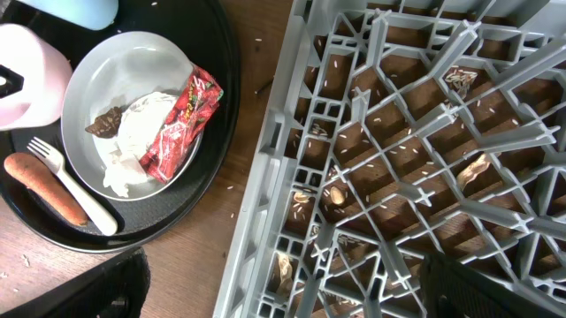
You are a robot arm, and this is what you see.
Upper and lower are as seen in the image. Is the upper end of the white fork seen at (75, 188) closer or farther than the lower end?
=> farther
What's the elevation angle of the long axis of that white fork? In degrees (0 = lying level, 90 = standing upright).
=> 0°
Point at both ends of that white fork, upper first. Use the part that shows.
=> (32, 138) and (114, 233)
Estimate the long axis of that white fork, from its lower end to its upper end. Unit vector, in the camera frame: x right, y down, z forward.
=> x=-0.72, y=-0.67, z=0.18
